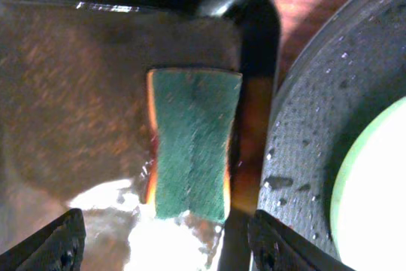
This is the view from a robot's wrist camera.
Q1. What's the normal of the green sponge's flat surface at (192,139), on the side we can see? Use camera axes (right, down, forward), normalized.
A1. (0.12, 0.17, -0.98)

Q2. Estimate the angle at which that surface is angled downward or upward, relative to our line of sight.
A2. 11° down.

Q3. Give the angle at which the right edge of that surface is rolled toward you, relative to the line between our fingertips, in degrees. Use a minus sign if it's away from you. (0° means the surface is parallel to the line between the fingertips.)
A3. 1

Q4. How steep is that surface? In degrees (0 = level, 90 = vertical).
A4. 5°.

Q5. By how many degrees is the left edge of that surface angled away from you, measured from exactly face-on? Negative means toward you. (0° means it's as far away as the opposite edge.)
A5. -5

